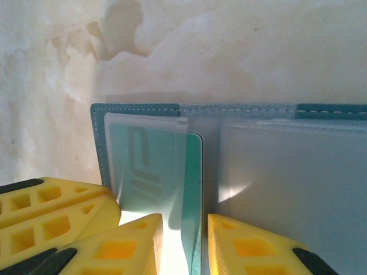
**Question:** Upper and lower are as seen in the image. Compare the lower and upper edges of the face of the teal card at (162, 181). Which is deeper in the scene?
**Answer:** lower

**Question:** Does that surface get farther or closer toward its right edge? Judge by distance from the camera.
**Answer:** closer

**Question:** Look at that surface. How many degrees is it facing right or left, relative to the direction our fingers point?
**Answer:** left by 31°

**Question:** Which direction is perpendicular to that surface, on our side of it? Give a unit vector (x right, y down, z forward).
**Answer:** (-0.50, 0.18, -0.85)

